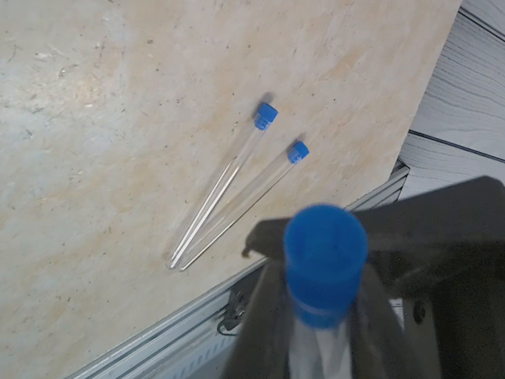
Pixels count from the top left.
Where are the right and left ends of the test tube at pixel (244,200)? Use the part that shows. (303,143) and (176,266)
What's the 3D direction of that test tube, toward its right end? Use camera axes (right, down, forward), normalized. [0.75, -0.65, 0.12]
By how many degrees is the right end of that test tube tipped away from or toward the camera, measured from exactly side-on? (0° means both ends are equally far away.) 5° away
